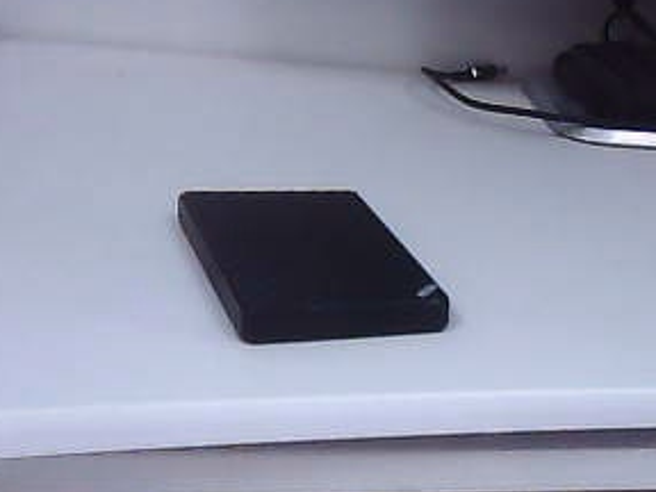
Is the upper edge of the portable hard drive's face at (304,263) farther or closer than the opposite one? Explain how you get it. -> Normal (right, down, forward): x=0.05, y=-0.93, z=-0.38
Result: Farther.
